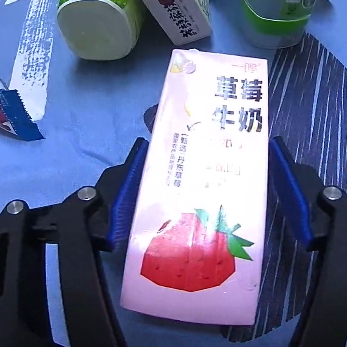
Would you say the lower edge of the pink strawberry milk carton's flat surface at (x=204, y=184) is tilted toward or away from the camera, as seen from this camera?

toward

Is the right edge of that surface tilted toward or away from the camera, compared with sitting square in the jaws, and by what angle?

toward by 1 degree

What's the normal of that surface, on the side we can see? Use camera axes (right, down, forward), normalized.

(-0.11, -0.30, -0.95)

